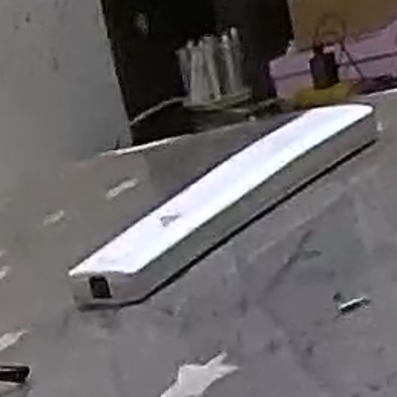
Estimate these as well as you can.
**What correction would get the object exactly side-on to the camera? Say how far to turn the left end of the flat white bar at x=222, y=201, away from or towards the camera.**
Turn it away from the camera by 38 deg.

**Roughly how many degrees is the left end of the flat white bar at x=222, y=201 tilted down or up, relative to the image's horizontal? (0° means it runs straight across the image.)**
Down by 34 deg.

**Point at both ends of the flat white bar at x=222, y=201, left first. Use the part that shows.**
x=79, y=304 and x=373, y=108

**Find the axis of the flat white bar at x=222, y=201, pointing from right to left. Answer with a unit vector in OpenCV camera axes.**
[-0.70, 0.40, -0.58]

